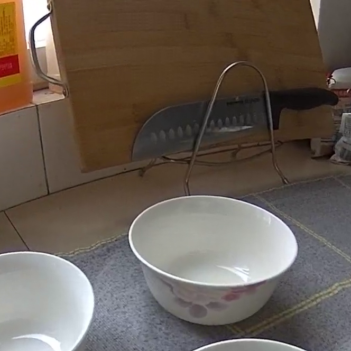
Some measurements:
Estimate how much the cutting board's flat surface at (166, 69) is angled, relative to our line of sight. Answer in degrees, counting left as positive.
-32
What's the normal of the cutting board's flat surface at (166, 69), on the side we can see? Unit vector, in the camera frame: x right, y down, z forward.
(0.52, -0.04, -0.85)
